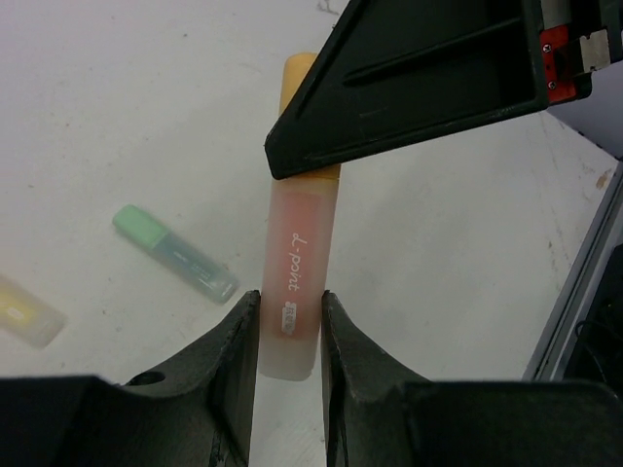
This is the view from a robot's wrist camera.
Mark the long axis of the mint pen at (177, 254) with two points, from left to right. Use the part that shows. (119, 211) and (232, 295)
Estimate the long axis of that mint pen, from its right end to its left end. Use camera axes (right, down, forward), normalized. x=-0.81, y=-0.59, z=0.04
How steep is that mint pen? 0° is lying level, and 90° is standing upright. 4 degrees
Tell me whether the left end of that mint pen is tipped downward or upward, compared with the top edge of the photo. upward
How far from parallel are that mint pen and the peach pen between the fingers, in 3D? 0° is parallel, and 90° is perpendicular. 61 degrees
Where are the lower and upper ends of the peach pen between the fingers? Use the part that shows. (284, 379) and (306, 161)
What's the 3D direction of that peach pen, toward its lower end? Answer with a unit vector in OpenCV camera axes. x=-0.10, y=0.98, z=0.15
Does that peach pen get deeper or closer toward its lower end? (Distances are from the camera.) deeper
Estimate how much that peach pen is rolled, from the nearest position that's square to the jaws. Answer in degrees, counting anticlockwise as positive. -7
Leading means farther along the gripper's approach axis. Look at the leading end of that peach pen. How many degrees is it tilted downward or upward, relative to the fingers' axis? 51 degrees upward
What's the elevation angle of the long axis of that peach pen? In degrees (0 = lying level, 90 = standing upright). 36 degrees
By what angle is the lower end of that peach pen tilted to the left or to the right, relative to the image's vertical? 6 degrees to the left
